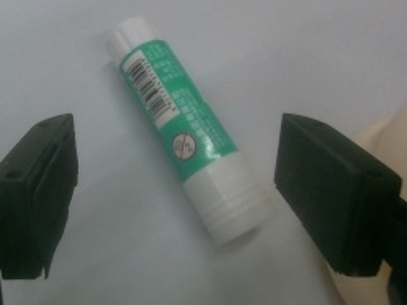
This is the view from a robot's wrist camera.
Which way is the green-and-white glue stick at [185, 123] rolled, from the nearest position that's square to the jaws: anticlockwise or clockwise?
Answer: anticlockwise
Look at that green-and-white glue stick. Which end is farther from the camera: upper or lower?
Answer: the upper end
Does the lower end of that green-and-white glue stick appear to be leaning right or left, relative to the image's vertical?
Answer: right
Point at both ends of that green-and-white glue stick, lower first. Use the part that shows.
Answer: [249, 230] and [122, 22]
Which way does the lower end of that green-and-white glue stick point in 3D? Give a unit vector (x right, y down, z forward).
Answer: x=0.51, y=0.84, z=-0.20
